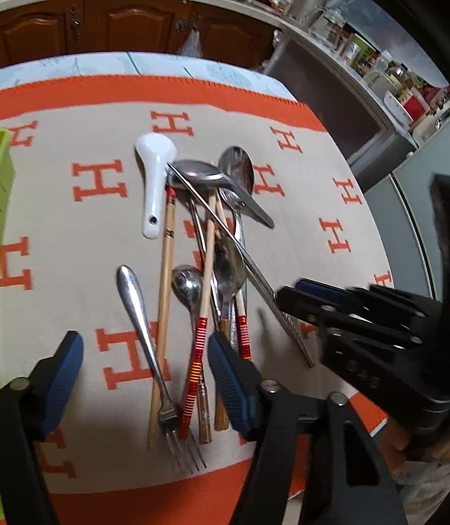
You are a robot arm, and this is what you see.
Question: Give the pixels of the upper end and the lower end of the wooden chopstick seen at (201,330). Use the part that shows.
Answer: (211,219) and (181,439)

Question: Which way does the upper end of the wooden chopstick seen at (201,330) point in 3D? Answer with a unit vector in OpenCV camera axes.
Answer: x=0.06, y=-0.93, z=0.37

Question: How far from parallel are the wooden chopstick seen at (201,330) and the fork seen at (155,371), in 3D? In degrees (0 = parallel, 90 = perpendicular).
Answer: 27°

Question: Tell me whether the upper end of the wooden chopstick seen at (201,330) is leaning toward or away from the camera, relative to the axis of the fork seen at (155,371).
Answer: away from the camera

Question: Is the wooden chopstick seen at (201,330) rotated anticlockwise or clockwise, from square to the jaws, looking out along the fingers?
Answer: clockwise

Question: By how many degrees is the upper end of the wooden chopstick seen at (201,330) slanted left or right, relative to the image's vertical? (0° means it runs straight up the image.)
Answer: 8° right

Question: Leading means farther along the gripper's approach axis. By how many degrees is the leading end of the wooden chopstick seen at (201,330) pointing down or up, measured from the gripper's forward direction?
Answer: 58° up

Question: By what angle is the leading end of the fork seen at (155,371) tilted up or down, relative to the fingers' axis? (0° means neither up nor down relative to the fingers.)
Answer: 59° up

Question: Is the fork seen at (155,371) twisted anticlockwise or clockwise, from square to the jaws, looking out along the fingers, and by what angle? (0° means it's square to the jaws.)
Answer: 19° anticlockwise

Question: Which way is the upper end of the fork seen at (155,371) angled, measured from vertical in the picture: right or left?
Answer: left

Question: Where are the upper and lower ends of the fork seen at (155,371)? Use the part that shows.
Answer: (123,265) and (188,474)

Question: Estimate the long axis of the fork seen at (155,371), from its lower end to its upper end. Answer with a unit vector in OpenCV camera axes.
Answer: x=-0.36, y=-0.92, z=0.18

